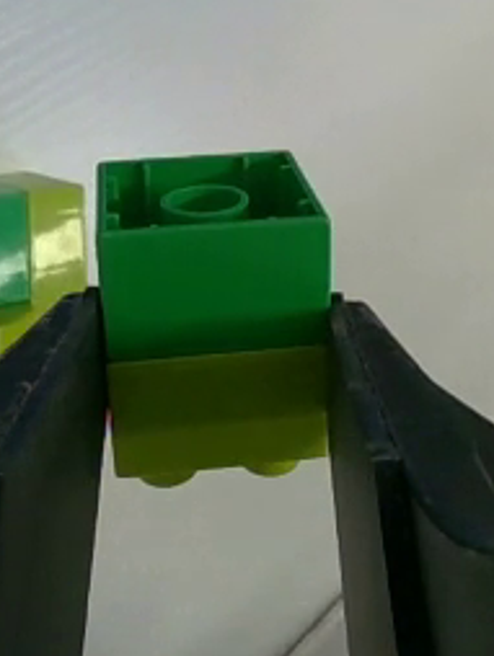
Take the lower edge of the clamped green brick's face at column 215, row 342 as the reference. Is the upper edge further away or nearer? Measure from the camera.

Nearer

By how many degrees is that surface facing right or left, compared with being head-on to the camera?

Right by 5 degrees

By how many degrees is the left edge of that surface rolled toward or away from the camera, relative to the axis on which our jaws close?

Toward by 7 degrees

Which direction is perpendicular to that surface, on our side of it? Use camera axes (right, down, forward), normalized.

(0.11, 0.42, -0.90)

